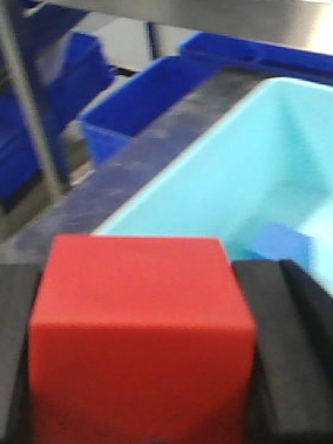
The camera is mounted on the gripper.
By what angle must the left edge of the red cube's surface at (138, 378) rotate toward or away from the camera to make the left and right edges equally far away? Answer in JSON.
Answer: {"turn": "away", "degrees": 3}
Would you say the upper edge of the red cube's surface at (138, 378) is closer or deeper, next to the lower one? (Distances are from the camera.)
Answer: Closer
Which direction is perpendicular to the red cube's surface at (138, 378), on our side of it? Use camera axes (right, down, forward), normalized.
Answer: x=0.08, y=0.45, z=-0.89
